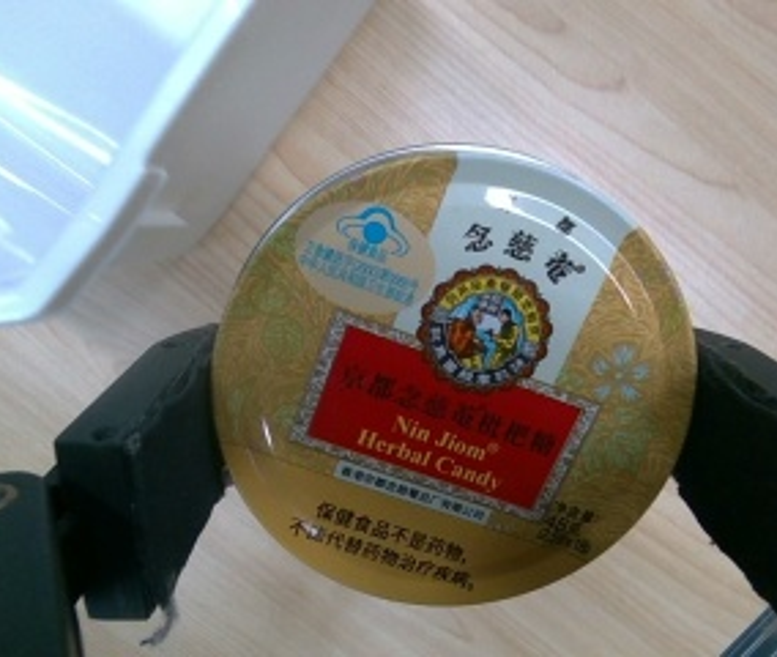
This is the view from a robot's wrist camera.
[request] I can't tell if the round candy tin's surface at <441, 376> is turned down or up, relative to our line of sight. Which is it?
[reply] Down.
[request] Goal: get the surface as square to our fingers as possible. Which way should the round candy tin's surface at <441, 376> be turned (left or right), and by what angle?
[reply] Turn it left by 1 degree.
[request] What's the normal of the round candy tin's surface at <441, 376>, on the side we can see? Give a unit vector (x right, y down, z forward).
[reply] (0.02, 0.25, -0.97)
